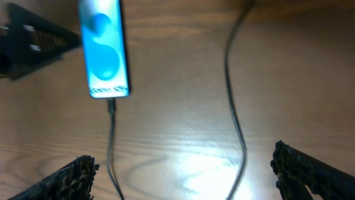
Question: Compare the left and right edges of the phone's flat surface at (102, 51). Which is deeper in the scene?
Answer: The left edge

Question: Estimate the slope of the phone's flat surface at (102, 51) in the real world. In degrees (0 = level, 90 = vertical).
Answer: 2°

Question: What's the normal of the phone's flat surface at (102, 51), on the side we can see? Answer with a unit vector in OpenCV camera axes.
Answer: [-0.29, 0.15, -0.95]

